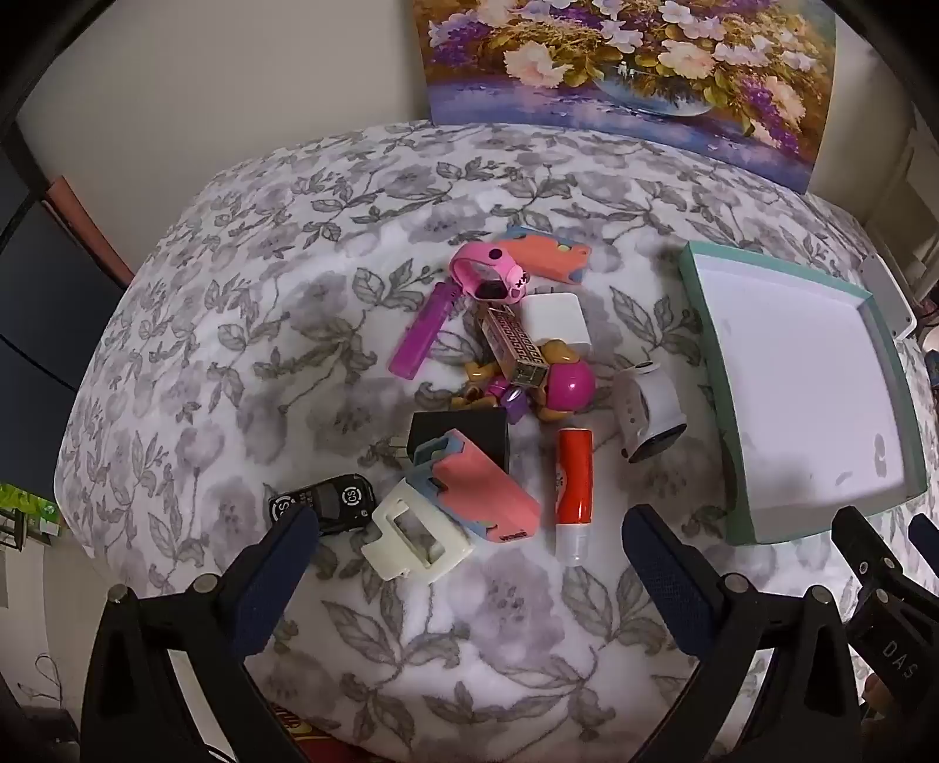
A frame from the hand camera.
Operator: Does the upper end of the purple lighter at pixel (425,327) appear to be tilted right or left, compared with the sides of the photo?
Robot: right
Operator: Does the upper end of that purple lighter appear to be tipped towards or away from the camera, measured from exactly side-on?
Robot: away
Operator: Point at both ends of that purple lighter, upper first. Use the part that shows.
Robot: (452,279) and (398,376)
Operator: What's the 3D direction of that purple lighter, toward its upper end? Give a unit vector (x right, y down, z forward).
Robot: (0.39, -0.85, 0.35)
